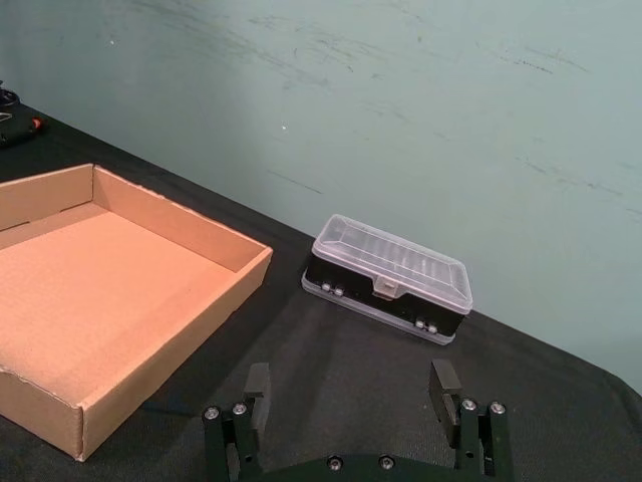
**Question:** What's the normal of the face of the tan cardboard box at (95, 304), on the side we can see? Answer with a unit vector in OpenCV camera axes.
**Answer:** x=0.32, y=-0.84, z=-0.43

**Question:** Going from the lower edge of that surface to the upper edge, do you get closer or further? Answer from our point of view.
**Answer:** further

